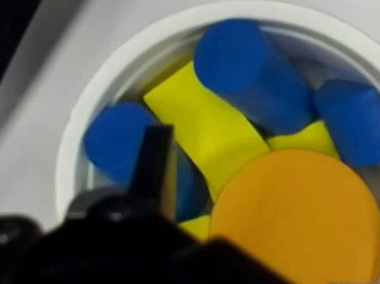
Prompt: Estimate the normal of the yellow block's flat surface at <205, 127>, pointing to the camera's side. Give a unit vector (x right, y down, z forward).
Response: [-0.11, 0.16, -0.98]

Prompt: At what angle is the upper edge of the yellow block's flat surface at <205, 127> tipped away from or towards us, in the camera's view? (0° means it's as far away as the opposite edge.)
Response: 8 degrees towards us.

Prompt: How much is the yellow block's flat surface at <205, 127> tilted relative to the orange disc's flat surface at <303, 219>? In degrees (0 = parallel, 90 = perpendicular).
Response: 14 degrees.

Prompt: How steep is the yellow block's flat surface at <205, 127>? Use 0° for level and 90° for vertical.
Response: 4 degrees.

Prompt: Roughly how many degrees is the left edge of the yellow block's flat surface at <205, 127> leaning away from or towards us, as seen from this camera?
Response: 5 degrees away from us.

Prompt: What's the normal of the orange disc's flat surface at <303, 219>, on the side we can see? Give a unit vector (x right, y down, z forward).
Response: [-0.11, -0.08, -0.99]

